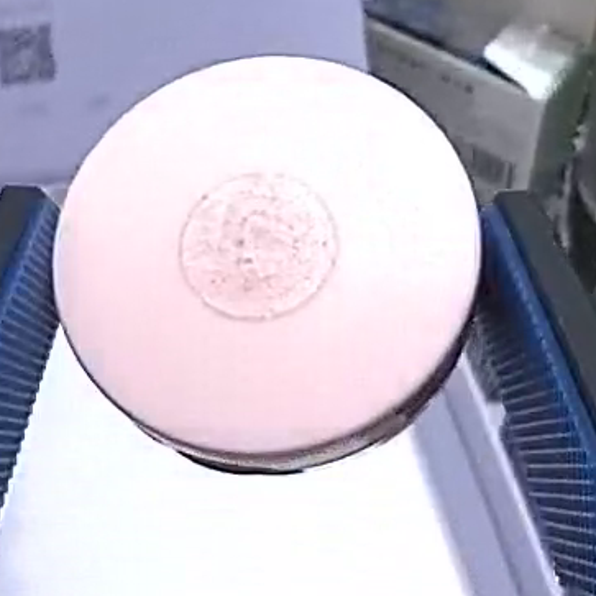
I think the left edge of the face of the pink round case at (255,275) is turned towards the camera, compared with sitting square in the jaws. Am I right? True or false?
False.
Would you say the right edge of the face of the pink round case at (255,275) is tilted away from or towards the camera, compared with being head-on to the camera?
Towards.
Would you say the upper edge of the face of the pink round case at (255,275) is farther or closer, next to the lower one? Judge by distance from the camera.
Farther.
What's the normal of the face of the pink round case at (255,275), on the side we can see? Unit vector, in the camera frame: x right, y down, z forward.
x=-0.13, y=-0.27, z=-0.95
